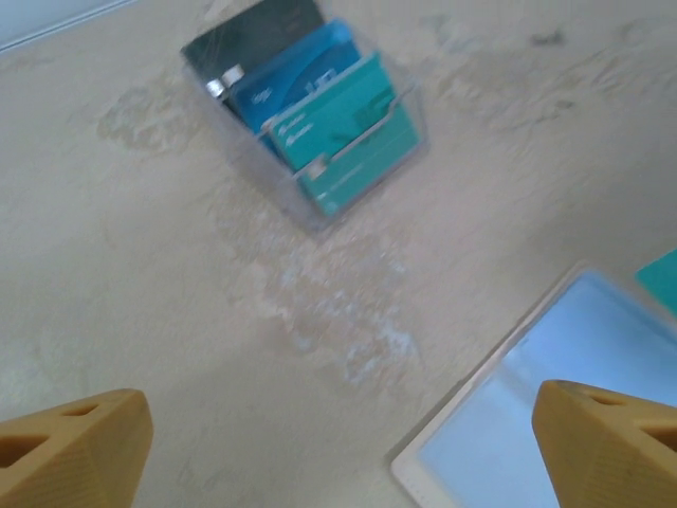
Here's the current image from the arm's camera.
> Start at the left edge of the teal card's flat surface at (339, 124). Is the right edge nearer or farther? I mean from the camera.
Farther
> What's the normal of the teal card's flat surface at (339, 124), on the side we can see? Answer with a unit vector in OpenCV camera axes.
[0.45, 0.13, -0.88]
